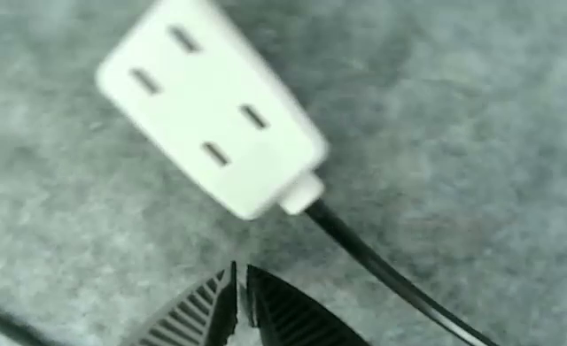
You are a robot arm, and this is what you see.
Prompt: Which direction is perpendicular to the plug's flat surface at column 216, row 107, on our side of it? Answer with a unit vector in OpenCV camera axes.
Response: [-0.02, 0.30, -0.95]

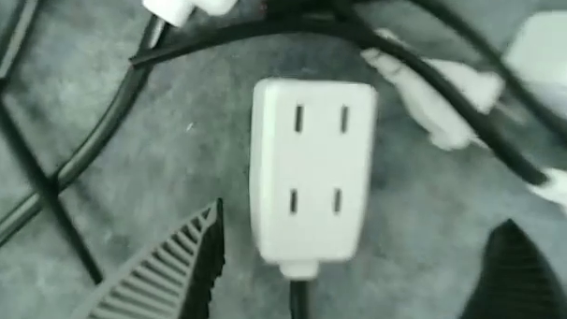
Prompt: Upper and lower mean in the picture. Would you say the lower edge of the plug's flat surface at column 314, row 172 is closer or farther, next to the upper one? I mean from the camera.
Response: Farther.

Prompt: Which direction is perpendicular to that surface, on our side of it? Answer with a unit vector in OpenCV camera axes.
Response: [0.16, 0.30, -0.94]

